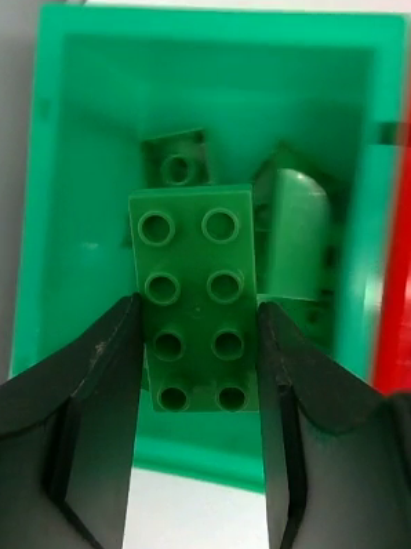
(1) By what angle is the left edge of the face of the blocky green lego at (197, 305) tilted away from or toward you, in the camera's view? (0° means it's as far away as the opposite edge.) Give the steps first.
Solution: Normal (right, down, forward): x=-0.09, y=0.27, z=-0.96
Result: away from me by 6 deg
